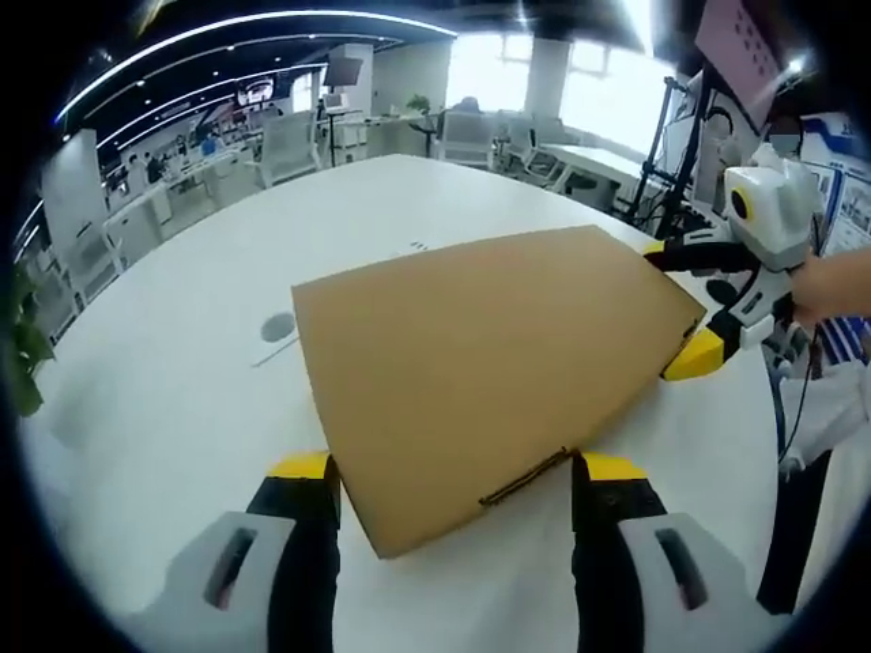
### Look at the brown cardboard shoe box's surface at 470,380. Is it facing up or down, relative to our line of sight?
Up.

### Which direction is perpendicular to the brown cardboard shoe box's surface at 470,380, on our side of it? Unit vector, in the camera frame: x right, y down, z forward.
(0.06, -0.68, -0.73)

